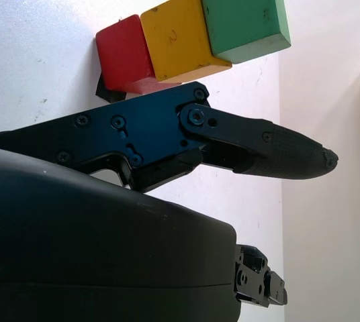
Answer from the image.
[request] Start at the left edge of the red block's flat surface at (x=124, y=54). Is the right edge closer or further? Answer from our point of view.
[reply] Closer.
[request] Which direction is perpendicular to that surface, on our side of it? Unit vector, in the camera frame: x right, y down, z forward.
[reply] (-0.51, 0.17, -0.84)
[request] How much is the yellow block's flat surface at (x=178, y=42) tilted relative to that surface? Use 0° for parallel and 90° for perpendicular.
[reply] 6 degrees.
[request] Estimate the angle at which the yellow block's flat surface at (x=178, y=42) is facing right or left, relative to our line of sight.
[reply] Left by 33 degrees.
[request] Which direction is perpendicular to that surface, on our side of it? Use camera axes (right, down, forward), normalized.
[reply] (-0.54, 0.27, -0.80)
